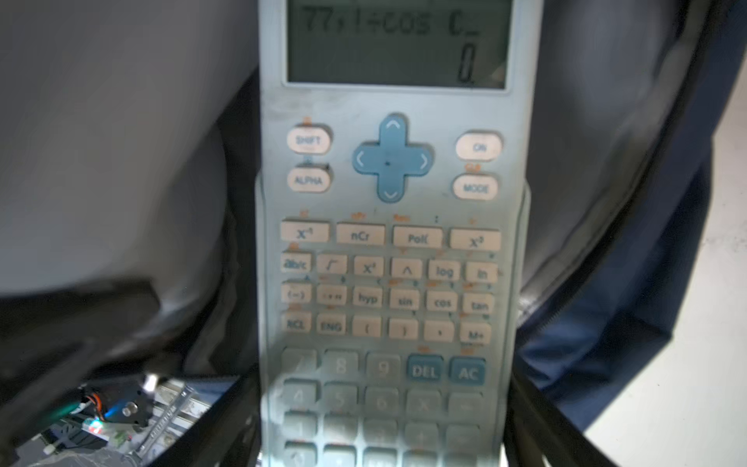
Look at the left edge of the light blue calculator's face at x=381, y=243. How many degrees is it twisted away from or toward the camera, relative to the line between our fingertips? away from the camera by 4°
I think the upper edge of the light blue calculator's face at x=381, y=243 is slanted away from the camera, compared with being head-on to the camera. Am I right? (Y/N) N
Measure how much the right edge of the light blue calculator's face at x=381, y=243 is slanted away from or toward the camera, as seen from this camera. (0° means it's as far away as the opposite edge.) toward the camera by 3°
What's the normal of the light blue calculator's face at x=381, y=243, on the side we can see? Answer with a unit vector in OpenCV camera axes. [-0.09, 0.15, -0.98]
